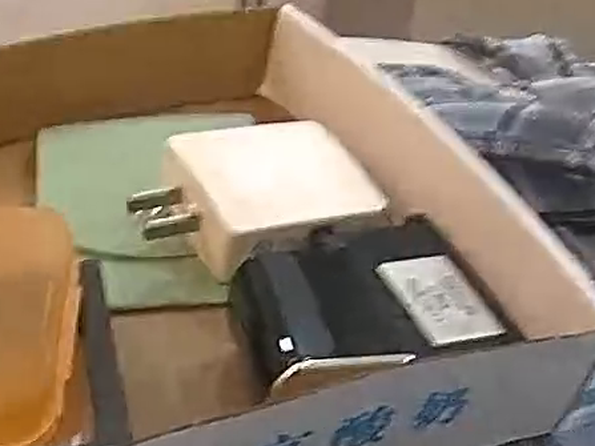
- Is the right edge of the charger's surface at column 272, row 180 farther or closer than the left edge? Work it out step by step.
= Normal (right, down, forward): [0.23, -0.73, -0.65]
Result: Farther
